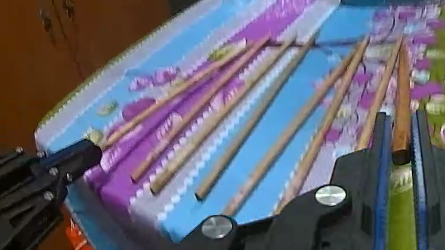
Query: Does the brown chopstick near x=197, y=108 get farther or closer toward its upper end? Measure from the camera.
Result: farther
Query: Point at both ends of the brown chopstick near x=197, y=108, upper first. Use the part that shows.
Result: x=266, y=37 and x=132, y=181
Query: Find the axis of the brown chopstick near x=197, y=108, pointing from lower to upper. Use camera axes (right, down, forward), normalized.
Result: x=0.54, y=-0.63, z=0.56
